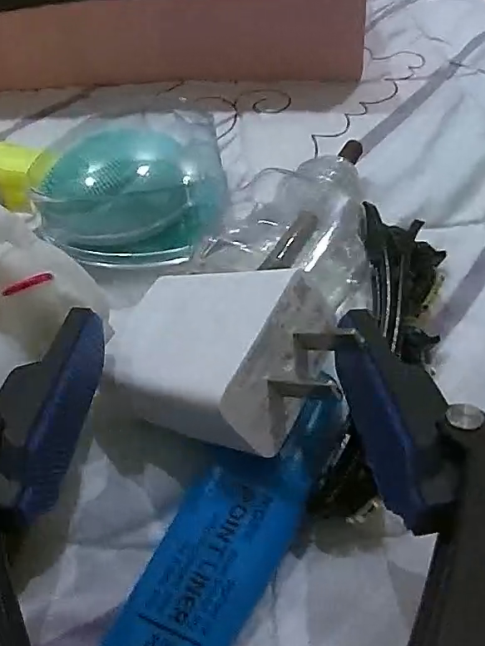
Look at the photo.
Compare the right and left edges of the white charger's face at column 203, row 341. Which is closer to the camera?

the right edge

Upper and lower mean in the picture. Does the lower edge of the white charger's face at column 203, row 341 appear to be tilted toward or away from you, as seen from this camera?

toward me

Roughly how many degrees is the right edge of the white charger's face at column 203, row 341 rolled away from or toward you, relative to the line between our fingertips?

24° toward me

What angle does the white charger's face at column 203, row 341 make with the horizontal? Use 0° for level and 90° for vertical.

23°

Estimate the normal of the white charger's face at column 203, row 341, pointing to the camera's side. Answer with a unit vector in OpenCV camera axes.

[-0.38, -0.67, -0.63]

